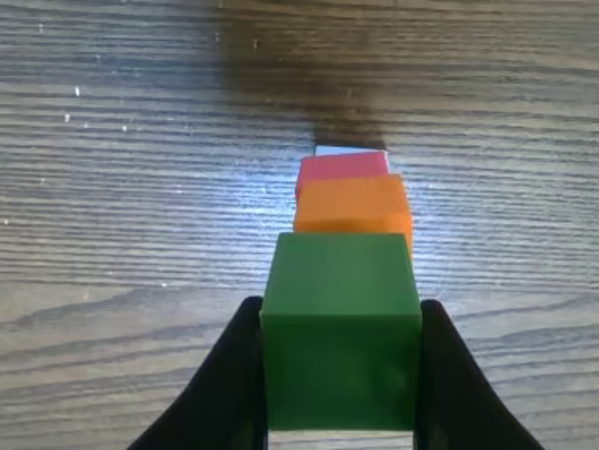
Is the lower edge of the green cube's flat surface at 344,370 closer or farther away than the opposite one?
Farther away

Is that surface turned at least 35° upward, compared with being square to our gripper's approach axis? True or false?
False

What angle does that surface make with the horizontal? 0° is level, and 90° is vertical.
7°

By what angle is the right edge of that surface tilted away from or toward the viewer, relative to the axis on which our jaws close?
0°

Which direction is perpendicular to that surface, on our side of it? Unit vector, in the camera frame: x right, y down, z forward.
(-0.08, 0.32, -0.95)

